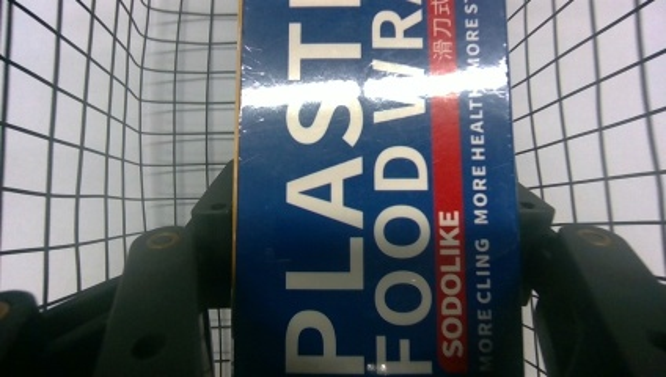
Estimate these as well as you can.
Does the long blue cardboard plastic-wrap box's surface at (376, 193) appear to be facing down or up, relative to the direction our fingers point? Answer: Up
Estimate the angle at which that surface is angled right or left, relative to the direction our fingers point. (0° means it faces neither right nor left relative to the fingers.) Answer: 1° left
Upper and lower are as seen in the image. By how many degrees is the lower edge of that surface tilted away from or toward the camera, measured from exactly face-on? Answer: 4° toward
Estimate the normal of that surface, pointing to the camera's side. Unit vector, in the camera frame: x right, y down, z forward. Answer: [-0.01, -0.08, -1.00]
